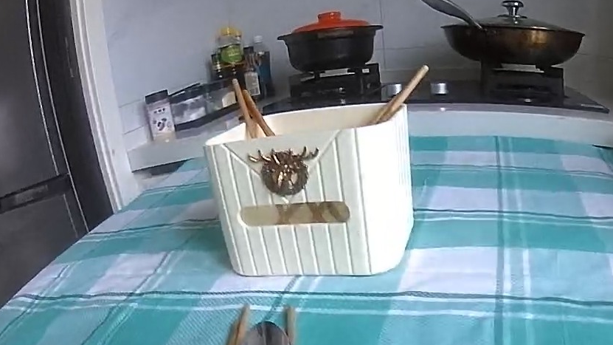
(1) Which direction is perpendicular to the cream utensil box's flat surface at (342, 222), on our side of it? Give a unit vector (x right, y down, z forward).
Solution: (-0.33, 0.31, -0.89)
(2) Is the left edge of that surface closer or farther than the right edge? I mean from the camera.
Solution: Farther
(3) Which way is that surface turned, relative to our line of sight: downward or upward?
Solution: Down
